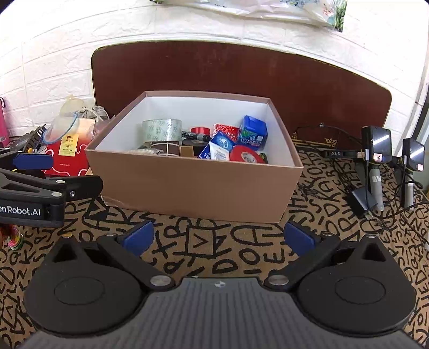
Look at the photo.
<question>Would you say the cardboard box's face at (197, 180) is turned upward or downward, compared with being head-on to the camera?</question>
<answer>down</answer>
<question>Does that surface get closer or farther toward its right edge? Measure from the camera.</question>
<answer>closer</answer>
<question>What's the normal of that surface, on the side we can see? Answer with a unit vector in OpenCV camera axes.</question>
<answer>[-0.12, 0.61, -0.78]</answer>
